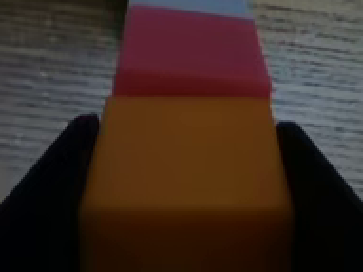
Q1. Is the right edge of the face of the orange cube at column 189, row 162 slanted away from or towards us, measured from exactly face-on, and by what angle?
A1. away by 5 degrees

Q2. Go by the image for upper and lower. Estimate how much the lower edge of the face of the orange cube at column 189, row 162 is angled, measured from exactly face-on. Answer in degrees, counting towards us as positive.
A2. 50

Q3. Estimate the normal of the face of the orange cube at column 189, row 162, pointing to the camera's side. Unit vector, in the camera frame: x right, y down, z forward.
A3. (0.05, -0.79, -0.61)

